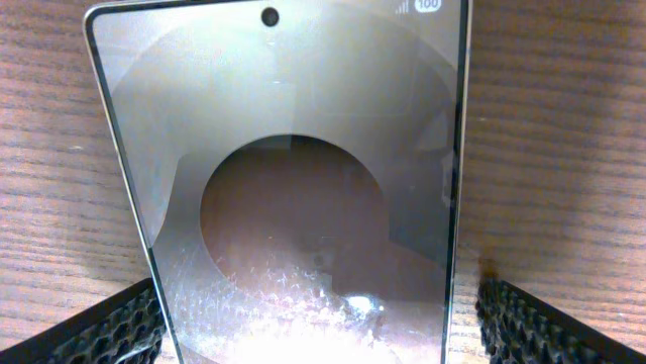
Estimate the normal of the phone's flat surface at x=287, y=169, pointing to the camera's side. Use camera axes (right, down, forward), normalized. (0.00, 0.31, -0.95)
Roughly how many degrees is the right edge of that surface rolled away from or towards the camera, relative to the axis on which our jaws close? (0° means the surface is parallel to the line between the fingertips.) away from the camera by 1 deg
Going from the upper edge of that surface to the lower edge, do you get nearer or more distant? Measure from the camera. more distant
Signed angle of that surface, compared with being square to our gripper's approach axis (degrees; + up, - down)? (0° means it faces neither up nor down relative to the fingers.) 8
